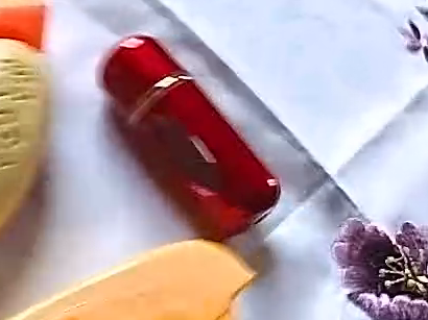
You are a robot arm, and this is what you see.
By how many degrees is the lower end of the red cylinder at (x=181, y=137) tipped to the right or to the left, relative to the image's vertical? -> 37° to the right
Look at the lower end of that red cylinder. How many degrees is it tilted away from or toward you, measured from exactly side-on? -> 13° toward me
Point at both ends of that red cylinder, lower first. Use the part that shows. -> (x=249, y=229) and (x=112, y=47)
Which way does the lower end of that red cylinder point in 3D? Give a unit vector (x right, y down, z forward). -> (0.60, 0.79, -0.16)
